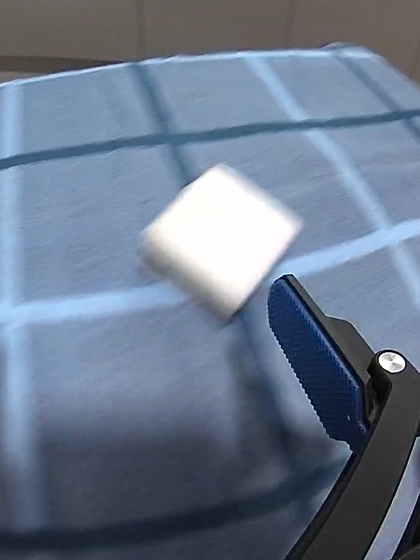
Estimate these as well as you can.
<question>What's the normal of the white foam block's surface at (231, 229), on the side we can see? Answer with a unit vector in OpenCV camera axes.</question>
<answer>x=0.23, y=-0.44, z=-0.87</answer>
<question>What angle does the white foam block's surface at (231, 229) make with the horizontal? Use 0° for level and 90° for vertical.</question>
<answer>7°.</answer>
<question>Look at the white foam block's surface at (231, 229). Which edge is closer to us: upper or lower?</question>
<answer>Lower.</answer>
